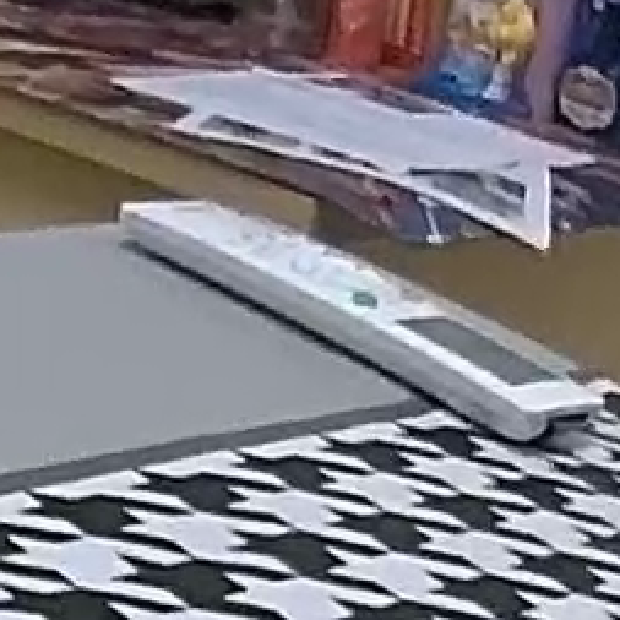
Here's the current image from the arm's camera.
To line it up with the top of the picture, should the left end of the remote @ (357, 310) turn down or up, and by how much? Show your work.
Ends: left (124, 205); right (583, 428)
Result: turn it 26 deg down
